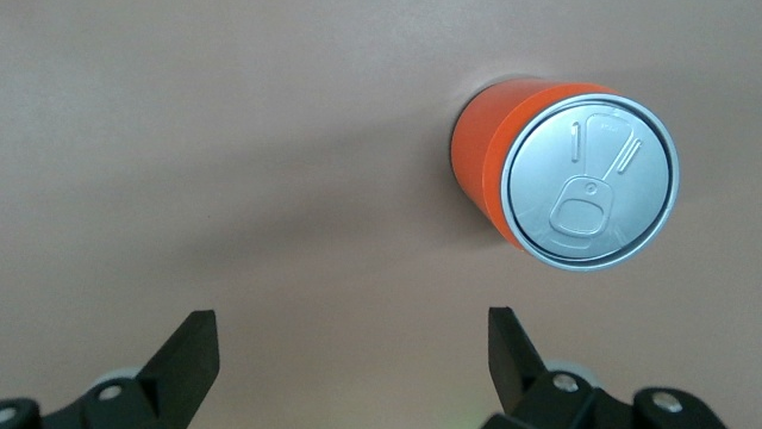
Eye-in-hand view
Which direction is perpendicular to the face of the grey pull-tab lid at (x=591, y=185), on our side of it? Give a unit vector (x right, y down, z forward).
(0.02, 0.31, -0.95)
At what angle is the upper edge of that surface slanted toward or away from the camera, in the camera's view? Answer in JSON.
{"direction": "toward", "degrees": 16}
